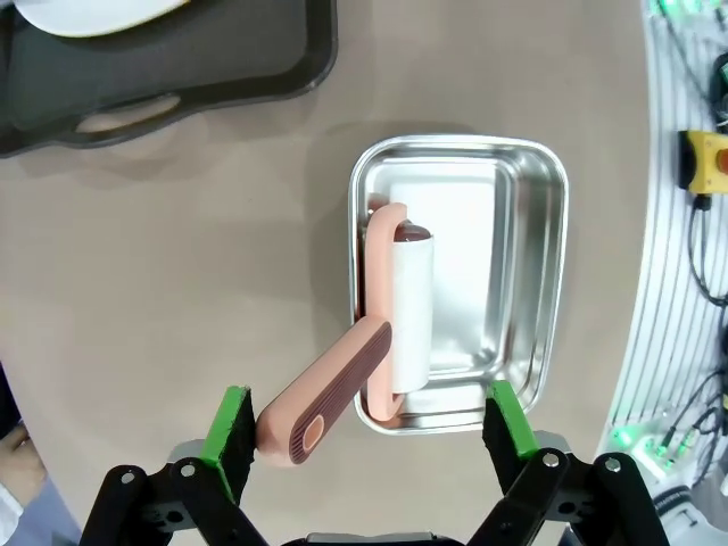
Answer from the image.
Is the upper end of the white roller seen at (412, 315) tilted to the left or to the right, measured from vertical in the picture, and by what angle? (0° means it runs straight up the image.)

3° to the right

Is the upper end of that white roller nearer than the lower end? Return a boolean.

true

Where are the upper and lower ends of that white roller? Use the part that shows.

(414, 236) and (407, 393)

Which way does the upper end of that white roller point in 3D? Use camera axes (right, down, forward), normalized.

(0.00, -0.97, -0.26)

